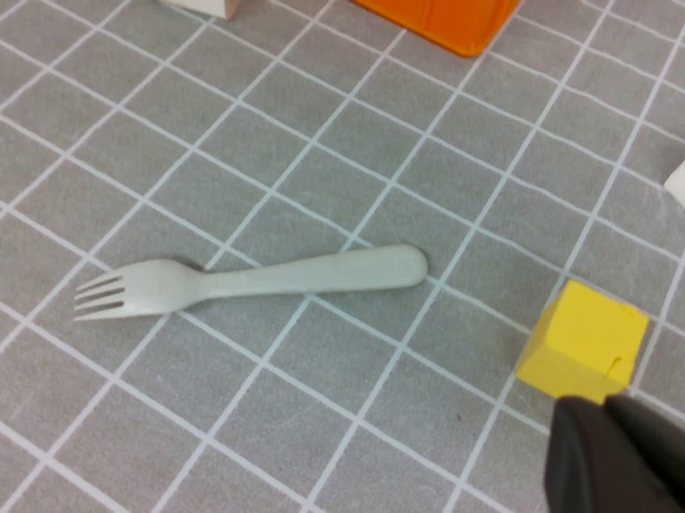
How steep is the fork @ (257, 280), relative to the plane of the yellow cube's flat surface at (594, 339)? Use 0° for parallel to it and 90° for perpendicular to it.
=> 2°
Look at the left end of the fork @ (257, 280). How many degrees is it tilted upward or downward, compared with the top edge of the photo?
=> downward by 5°
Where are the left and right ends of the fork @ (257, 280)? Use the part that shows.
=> (73, 298) and (426, 264)
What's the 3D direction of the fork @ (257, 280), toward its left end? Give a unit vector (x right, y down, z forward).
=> (-0.97, 0.09, -0.21)
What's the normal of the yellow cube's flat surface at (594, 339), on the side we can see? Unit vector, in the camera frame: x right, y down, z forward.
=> (0.11, -0.49, -0.86)
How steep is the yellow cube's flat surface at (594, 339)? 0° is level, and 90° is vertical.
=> 1°
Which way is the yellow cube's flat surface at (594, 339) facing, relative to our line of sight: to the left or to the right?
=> to the right
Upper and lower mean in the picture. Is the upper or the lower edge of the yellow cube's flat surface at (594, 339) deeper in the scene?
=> the upper edge
